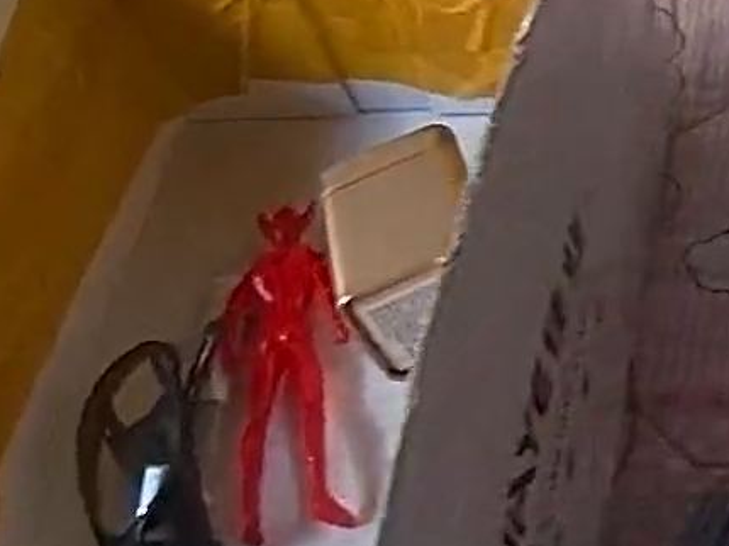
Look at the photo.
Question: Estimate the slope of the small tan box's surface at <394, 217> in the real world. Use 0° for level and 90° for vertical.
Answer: 4°.

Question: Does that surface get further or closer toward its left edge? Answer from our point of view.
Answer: Further.

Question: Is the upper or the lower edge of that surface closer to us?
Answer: Lower.

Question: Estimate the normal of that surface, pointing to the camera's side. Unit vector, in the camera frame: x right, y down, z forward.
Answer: [-0.41, -0.48, -0.78]

